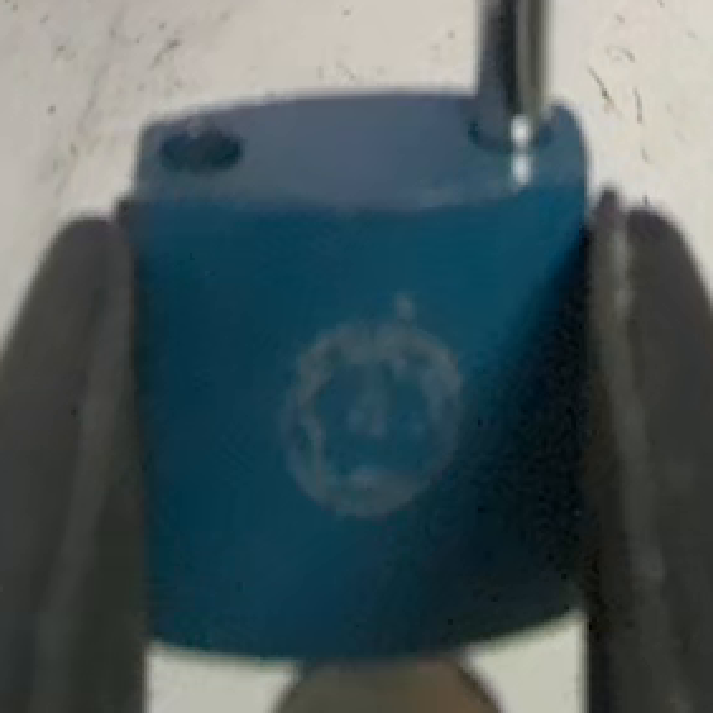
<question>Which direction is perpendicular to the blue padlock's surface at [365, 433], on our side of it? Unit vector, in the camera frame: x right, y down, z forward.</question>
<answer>(0.00, 0.45, -0.89)</answer>
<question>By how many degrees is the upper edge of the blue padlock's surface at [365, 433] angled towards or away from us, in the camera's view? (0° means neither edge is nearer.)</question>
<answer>towards us by 29°</answer>
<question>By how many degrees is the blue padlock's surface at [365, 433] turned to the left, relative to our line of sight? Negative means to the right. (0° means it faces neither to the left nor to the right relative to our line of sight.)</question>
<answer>-1</answer>
